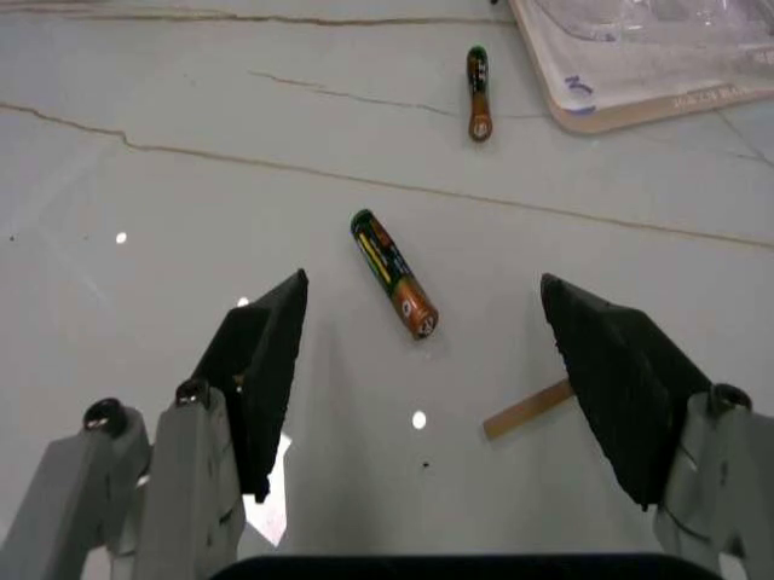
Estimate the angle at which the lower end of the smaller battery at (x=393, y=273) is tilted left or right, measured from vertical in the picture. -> Right by 31°.
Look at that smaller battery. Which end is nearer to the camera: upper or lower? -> Lower.
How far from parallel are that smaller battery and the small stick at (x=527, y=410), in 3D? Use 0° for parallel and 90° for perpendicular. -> 79°.
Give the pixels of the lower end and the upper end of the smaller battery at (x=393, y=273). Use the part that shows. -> (x=430, y=333) and (x=357, y=213)
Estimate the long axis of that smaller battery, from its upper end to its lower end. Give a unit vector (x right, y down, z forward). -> [0.52, 0.67, -0.53]
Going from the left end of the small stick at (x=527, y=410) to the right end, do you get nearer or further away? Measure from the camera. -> Further away.
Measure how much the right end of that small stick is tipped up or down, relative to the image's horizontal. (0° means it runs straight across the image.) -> Up by 29°.
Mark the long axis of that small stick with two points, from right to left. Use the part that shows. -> (x=570, y=385) and (x=485, y=432)
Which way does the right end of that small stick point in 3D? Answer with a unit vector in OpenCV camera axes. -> [0.93, -0.33, 0.13]
